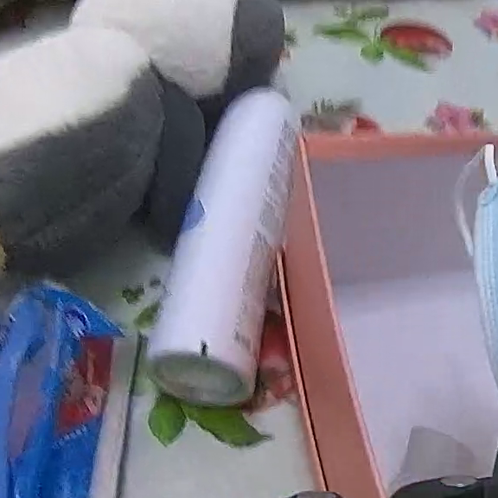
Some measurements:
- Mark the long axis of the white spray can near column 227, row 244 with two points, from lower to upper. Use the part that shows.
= column 195, row 404 and column 272, row 87
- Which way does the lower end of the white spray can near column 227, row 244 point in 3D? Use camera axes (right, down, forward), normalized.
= x=-0.17, y=0.77, z=-0.61
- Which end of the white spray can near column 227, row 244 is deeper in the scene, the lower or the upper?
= the upper end
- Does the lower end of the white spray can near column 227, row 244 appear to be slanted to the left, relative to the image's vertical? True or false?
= true
